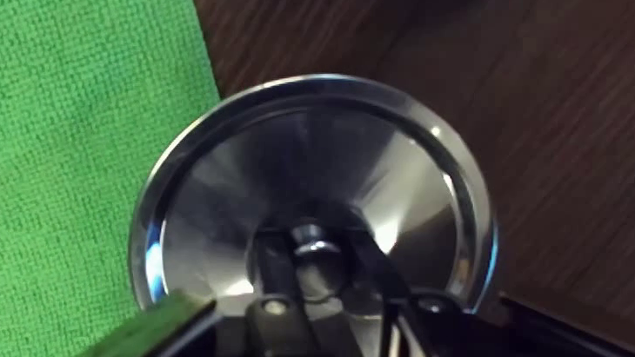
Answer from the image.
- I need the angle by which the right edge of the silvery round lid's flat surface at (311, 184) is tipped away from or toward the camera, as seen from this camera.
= 8° away from the camera.
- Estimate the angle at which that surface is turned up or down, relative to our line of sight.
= 18° down.
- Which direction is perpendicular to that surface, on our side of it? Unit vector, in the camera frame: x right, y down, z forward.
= (0.14, 0.30, -0.95)
